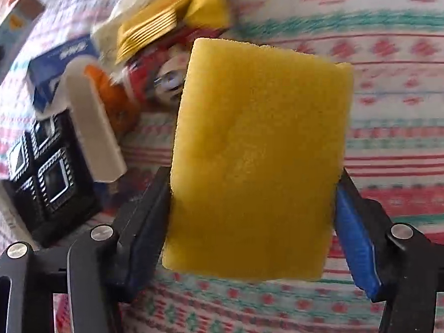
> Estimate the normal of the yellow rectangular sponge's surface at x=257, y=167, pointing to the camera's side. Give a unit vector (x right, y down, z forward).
x=-0.03, y=0.21, z=-0.98
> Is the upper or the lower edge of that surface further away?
The lower edge.
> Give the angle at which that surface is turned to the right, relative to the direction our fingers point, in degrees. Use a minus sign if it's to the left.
4
